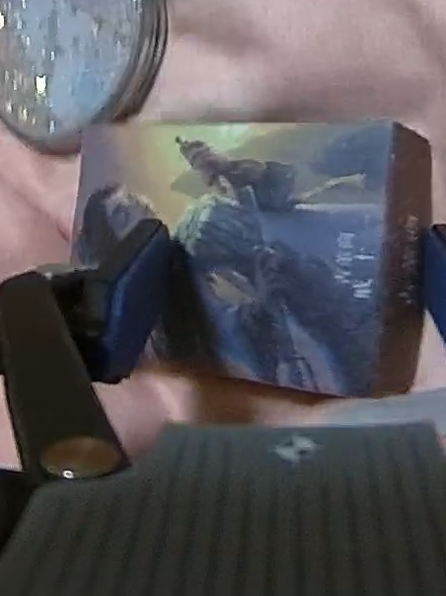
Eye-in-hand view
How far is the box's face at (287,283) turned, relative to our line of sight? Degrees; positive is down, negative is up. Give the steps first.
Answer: Normal (right, down, forward): (-0.40, 0.12, -0.91)
Result: 6
